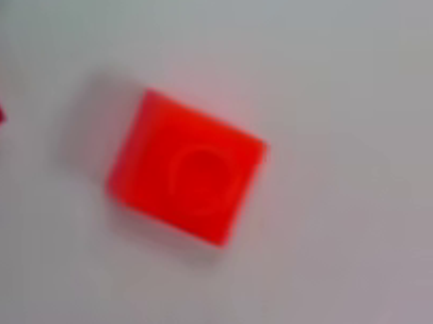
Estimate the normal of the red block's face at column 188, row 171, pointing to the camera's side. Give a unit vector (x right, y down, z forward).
[0.15, 0.17, -0.97]

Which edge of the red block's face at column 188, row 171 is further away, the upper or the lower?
Lower

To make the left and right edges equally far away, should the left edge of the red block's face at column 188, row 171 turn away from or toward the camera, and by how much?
Turn it away from the camera by 8 deg

